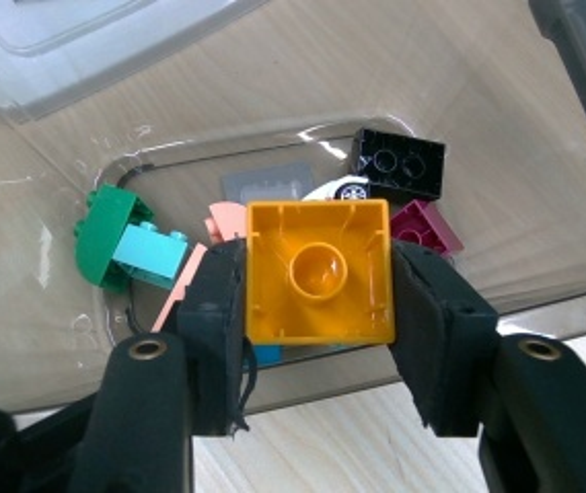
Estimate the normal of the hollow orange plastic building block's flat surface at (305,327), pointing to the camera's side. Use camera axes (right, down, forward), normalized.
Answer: (0.02, -0.25, -0.97)
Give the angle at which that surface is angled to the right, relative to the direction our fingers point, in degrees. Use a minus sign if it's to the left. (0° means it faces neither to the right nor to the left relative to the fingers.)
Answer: -1
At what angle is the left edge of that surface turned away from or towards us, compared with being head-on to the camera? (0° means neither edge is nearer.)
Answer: towards by 3 degrees
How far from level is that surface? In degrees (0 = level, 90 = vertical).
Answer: 4 degrees
